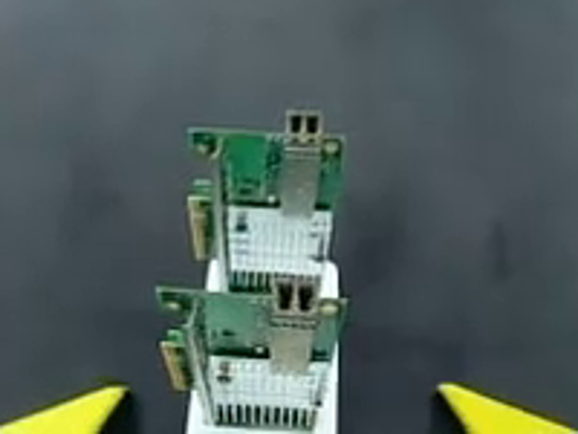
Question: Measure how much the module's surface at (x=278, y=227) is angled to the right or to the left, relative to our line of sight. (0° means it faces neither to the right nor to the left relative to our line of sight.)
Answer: left by 9°

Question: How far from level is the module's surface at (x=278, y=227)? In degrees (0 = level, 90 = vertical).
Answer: 83°

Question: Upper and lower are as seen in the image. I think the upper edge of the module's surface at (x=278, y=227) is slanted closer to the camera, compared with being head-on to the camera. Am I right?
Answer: yep

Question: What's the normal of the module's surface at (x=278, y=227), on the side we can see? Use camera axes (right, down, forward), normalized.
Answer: (-0.10, 0.72, -0.69)

